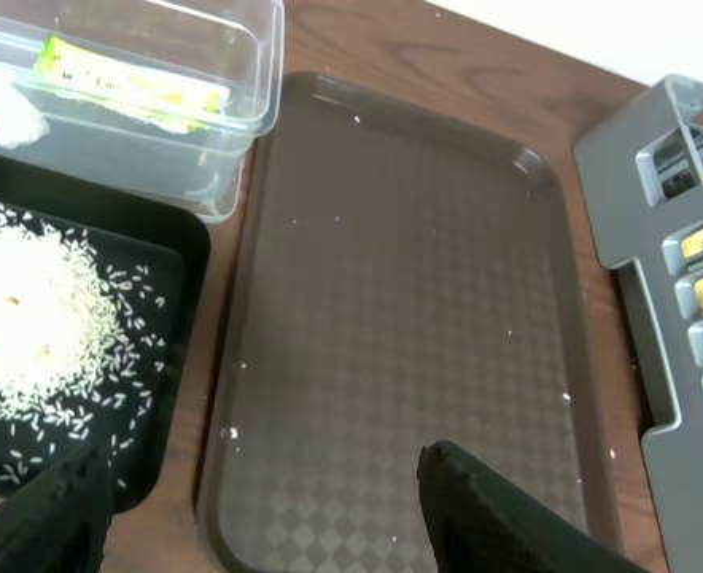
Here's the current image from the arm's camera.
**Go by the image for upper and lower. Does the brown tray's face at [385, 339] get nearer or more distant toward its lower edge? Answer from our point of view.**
nearer

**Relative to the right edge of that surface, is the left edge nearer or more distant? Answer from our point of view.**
nearer

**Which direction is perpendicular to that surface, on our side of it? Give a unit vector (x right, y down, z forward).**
(0.42, -0.39, -0.82)

